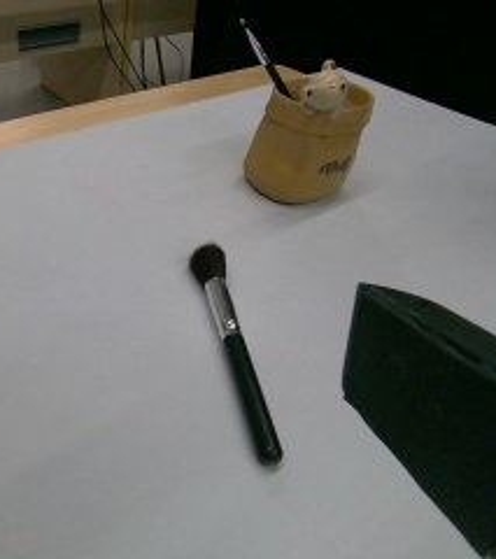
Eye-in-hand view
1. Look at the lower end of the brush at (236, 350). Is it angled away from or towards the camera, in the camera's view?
Towards
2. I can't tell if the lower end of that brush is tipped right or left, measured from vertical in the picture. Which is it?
Right
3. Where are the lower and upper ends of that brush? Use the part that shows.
(273, 465) and (201, 245)
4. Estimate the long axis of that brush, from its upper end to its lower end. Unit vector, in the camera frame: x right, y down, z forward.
[0.26, 0.67, -0.69]
